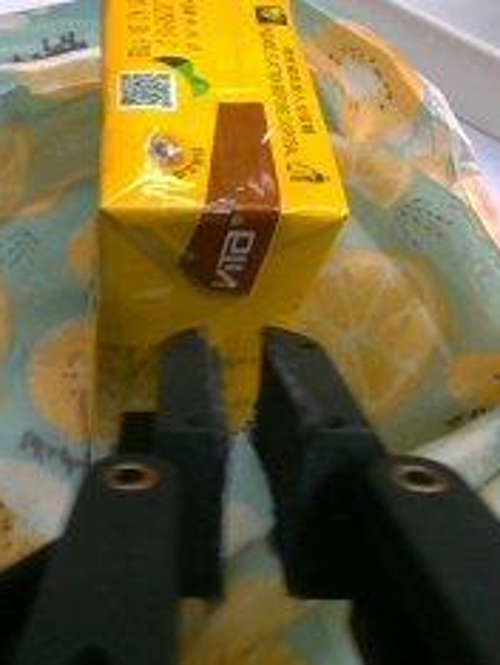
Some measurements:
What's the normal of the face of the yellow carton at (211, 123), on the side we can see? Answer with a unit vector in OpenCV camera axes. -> x=0.22, y=-0.50, z=-0.84
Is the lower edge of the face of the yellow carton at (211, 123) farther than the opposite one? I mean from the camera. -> No.
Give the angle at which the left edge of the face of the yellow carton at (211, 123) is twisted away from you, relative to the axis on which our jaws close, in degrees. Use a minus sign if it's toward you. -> -7
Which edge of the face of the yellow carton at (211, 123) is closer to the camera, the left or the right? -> The left edge.
